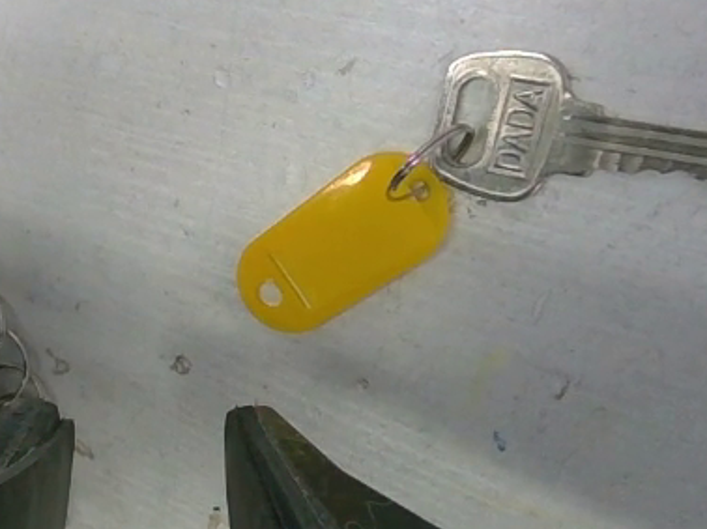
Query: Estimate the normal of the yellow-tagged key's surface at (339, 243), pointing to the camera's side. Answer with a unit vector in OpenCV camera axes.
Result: [-0.33, 0.28, -0.90]
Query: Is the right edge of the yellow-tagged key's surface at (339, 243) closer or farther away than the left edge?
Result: Closer
